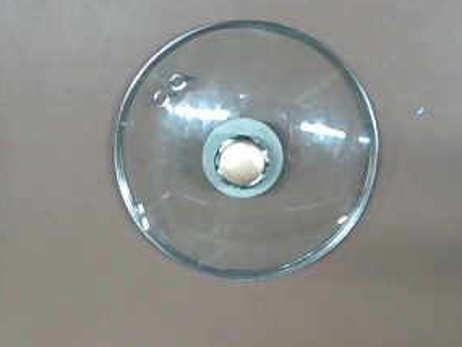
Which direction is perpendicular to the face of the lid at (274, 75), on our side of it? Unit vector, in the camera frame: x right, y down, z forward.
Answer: x=-0.01, y=0.16, z=-0.99
